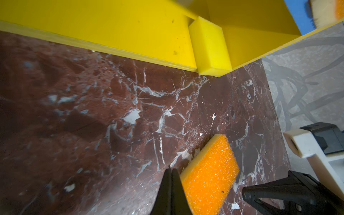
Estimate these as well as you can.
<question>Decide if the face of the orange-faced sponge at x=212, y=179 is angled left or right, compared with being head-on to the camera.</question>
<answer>Right.</answer>
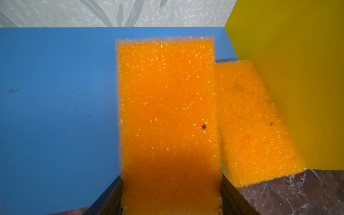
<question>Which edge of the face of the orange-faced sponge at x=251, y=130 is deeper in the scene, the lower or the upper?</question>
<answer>Upper.</answer>
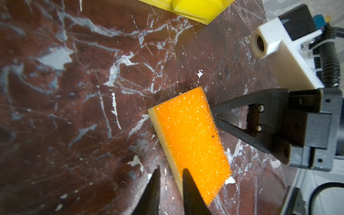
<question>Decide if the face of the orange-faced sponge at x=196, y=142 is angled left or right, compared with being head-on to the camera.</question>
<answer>Right.</answer>
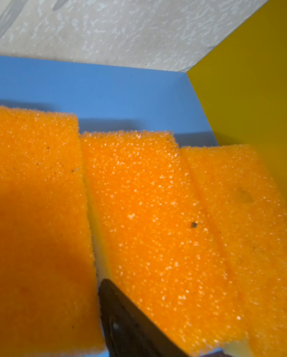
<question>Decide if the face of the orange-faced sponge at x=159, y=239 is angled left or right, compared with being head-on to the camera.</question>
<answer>Right.</answer>
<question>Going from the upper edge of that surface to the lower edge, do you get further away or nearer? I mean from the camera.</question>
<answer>Nearer.</answer>
